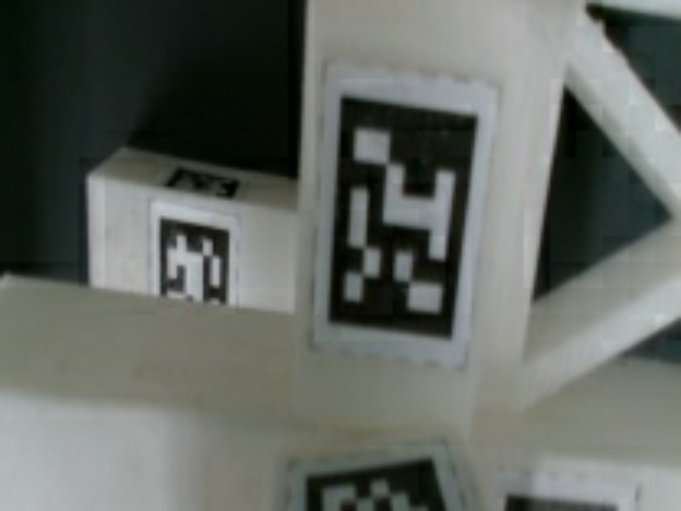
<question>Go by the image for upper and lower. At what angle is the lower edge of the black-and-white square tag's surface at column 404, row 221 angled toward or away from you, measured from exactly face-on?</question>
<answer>Away by 15 degrees</answer>
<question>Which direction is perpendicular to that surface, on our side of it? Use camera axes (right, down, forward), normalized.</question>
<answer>[0.05, 0.29, -0.96]</answer>
